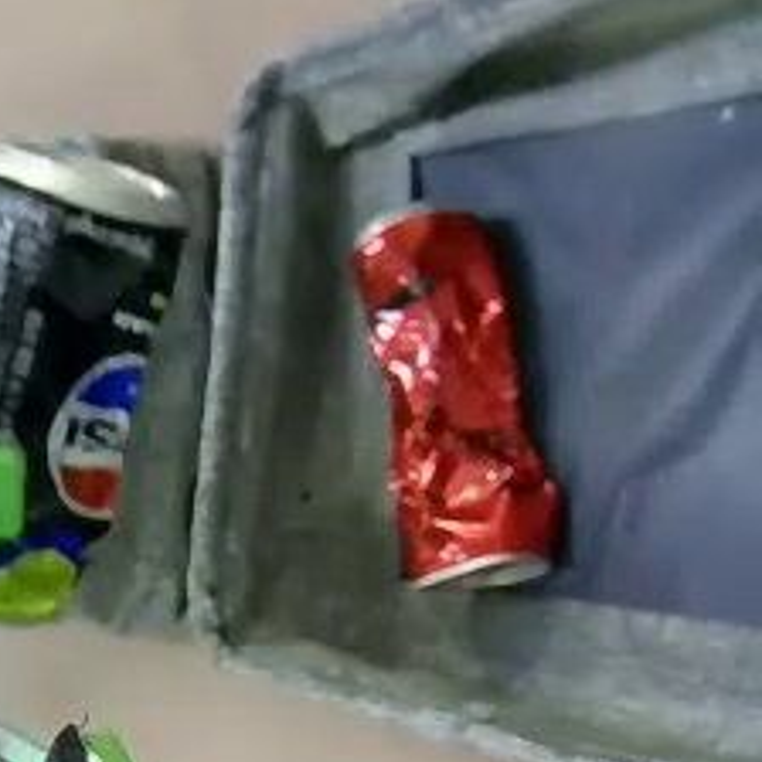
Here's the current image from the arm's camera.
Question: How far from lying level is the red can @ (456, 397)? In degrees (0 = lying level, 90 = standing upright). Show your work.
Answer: Ends: upper (417, 208); lower (483, 588)
Axis, lower to upper (right, down, forward): [-0.17, -0.96, 0.22]
Up: [-0.67, -0.08, -0.74]
Result: 2°

